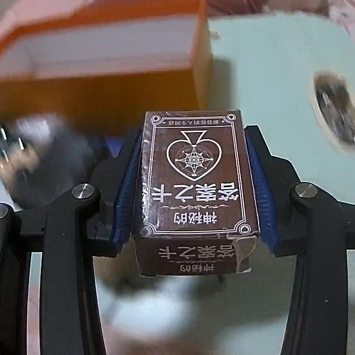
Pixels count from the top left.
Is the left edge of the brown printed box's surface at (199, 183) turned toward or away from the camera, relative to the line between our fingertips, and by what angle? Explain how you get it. Normal (right, down, forward): x=-0.06, y=-0.51, z=-0.86
Line between the fingertips: x=1.00, y=0.01, z=-0.04
Result: 1 degree away.
